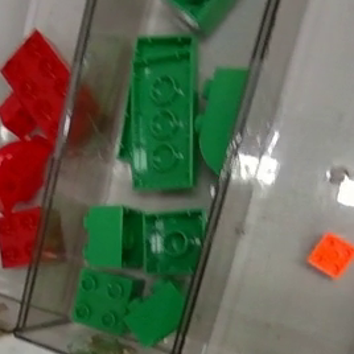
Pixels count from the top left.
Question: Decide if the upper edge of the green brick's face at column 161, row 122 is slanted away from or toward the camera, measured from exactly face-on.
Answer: away

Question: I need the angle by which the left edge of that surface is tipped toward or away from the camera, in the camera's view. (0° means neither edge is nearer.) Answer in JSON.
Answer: {"direction": "away", "degrees": 24}

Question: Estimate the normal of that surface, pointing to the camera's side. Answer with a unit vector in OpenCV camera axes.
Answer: (-0.37, -0.09, -0.92)

